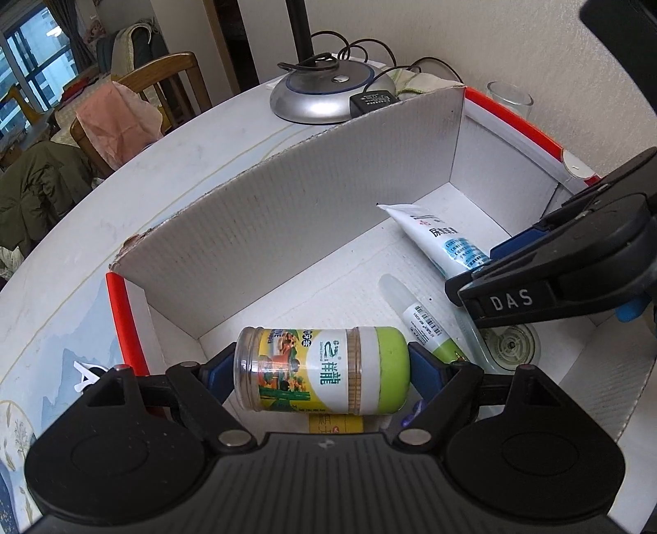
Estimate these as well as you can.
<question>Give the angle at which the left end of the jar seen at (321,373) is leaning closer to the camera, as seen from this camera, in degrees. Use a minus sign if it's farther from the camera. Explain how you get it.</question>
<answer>Ends: left (233,369); right (410,371)
Axis, right to left (right, down, forward): (-1.00, -0.01, -0.01)
Result: -1</answer>
